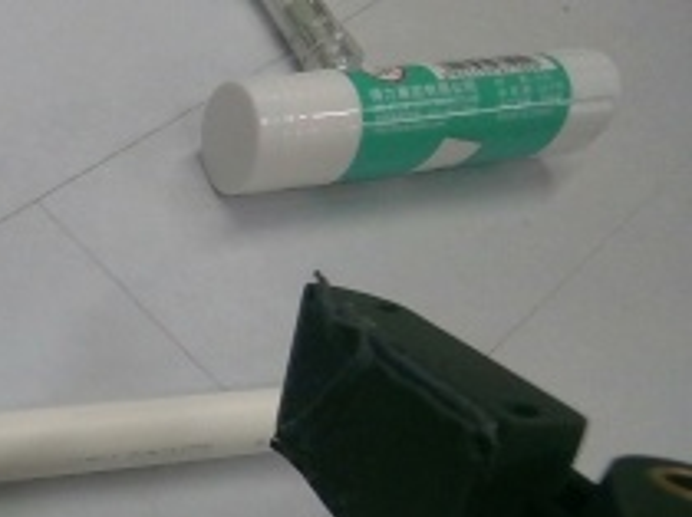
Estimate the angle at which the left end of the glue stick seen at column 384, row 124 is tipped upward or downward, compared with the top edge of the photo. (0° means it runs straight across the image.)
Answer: downward by 6°
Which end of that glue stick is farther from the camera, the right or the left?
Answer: the right end
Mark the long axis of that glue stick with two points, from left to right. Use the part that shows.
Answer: column 202, row 144 and column 617, row 97
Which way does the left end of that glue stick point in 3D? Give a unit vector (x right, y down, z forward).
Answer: x=-0.81, y=0.09, z=-0.58
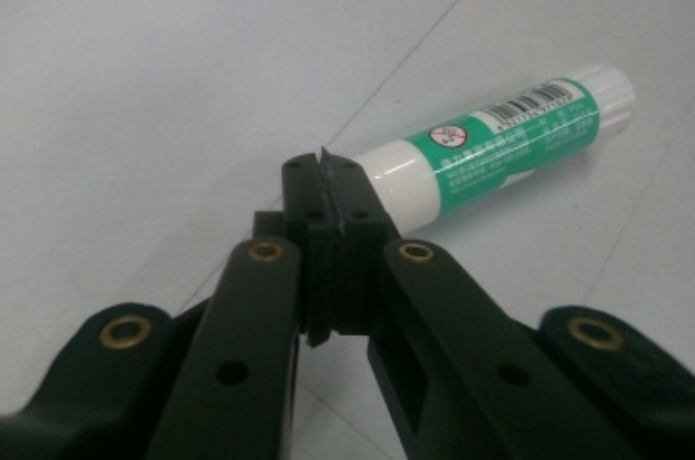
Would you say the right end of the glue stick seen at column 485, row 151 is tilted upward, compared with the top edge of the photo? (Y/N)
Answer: Y
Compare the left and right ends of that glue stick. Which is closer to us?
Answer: the left end
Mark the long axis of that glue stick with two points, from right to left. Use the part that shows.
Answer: column 631, row 87 and column 372, row 200
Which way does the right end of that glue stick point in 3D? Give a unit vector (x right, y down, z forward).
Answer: x=0.88, y=-0.39, z=0.28
